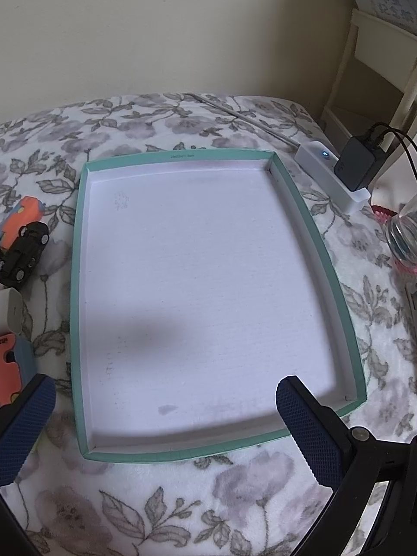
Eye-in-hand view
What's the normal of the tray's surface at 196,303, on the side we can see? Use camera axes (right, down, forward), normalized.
(0.13, -0.45, -0.89)
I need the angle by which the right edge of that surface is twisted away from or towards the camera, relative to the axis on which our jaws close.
Towards by 2°
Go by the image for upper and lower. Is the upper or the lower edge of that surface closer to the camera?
Lower
